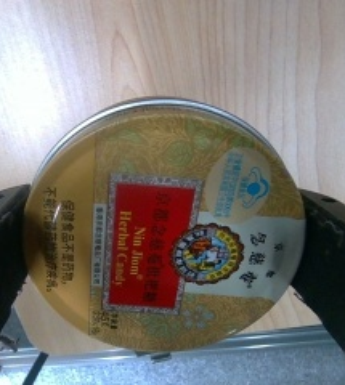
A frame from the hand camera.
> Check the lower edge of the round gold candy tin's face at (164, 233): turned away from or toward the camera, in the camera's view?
Away from the camera.
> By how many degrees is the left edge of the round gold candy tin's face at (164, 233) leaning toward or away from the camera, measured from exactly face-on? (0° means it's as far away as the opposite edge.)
5° toward the camera.
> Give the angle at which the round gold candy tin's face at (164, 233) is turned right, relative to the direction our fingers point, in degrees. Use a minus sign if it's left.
-2
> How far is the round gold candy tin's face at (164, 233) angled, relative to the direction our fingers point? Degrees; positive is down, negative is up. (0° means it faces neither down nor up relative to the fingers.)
4
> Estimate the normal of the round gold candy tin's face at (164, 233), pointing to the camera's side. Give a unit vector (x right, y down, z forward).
(0.11, 0.36, -0.93)
